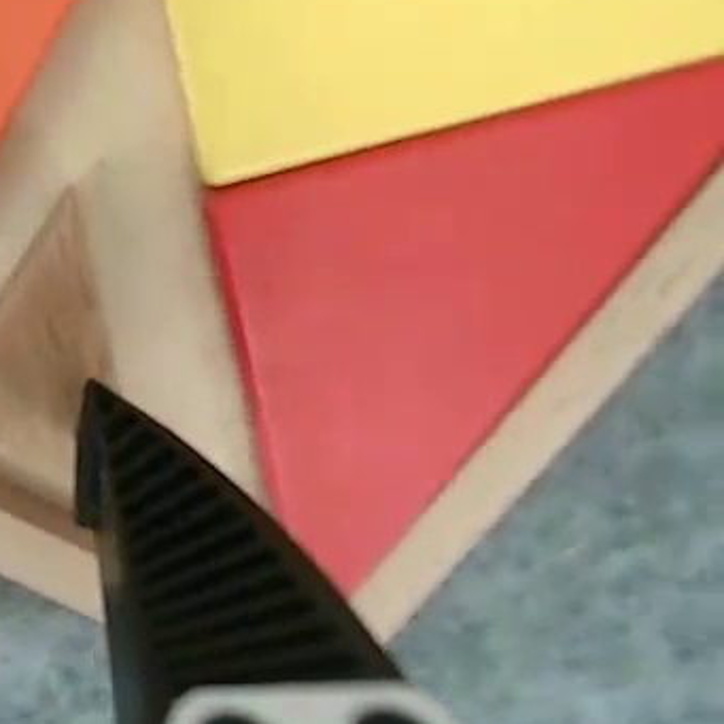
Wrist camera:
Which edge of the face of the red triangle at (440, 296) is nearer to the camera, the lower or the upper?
Upper.
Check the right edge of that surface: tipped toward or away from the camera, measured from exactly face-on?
Away.
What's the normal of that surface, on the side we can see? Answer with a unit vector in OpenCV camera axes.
[0.24, 0.48, -0.84]
